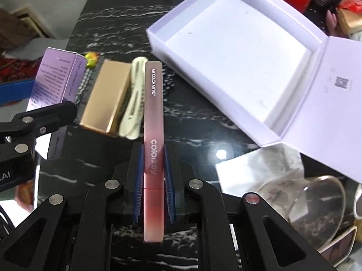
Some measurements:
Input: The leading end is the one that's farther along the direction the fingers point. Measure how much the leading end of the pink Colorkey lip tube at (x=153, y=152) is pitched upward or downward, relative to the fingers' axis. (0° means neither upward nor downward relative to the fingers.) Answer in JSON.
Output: {"direction": "up", "degrees": 57}
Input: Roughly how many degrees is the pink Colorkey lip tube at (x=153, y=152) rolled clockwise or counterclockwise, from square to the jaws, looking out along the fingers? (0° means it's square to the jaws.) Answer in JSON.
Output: {"direction": "none", "degrees": 0}
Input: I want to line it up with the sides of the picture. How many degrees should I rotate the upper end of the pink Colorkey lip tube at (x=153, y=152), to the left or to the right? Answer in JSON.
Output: {"turn": "none", "degrees": 0}
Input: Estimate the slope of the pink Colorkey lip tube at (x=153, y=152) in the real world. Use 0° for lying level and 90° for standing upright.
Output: 1°
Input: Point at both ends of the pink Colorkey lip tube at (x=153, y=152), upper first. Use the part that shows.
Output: (x=153, y=61) and (x=153, y=242)
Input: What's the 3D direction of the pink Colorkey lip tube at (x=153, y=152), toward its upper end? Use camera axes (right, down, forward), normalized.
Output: (-0.03, -0.99, 0.12)
